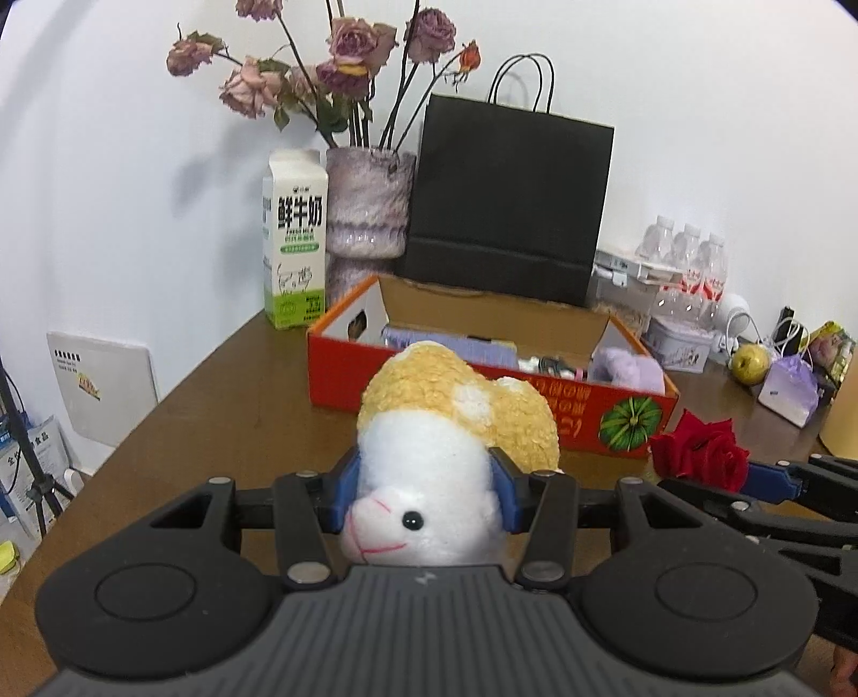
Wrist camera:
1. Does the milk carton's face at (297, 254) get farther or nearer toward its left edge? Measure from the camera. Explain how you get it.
Normal (right, down, forward): (0.55, 0.39, -0.74)
Result: Nearer
